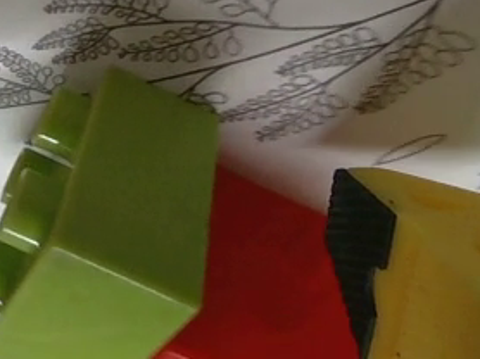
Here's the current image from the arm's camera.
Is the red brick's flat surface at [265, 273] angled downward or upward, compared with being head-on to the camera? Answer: up
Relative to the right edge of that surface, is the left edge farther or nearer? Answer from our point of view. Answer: nearer
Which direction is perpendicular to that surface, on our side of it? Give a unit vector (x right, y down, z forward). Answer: [0.51, -0.38, -0.77]
